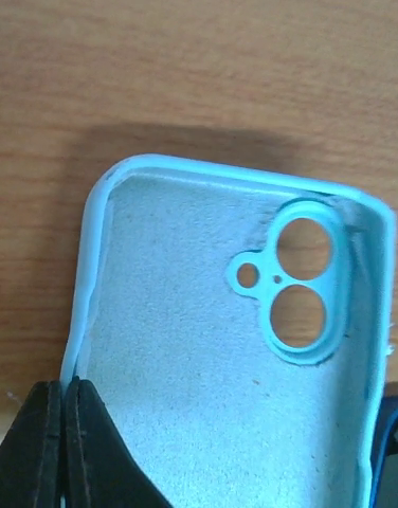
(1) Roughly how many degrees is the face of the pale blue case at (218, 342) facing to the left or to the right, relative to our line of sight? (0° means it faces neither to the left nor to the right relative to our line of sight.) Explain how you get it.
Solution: Normal (right, down, forward): (0.51, 0.02, -0.86)
Result: Right by 33 degrees
